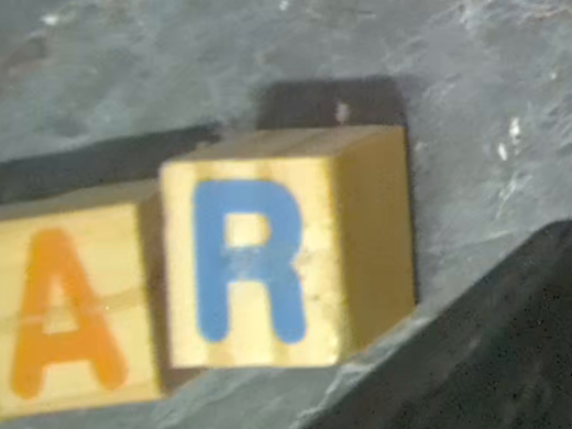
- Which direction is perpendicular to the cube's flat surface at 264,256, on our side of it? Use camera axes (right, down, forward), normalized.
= (-0.70, 0.33, -0.63)
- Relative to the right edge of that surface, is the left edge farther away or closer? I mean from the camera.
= farther away
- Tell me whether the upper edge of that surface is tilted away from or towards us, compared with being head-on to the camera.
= towards
